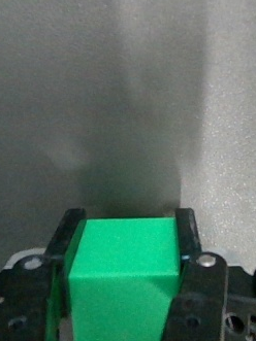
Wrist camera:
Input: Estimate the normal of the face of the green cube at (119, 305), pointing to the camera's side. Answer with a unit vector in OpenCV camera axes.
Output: x=0.00, y=0.43, z=-0.90
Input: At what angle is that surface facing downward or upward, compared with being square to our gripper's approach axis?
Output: Down by 11 degrees
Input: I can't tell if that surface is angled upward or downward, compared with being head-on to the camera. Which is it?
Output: Down
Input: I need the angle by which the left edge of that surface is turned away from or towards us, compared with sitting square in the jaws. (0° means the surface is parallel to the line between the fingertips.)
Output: Towards by 4 degrees
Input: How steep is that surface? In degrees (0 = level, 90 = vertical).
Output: 3 degrees
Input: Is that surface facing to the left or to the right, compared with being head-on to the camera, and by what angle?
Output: Left by 1 degree
